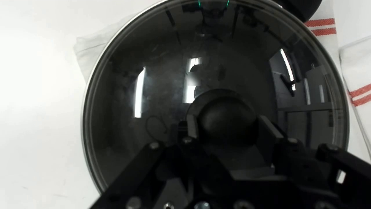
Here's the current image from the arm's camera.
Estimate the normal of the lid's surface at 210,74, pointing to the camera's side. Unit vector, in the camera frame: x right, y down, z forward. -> [0.02, 0.06, -1.00]
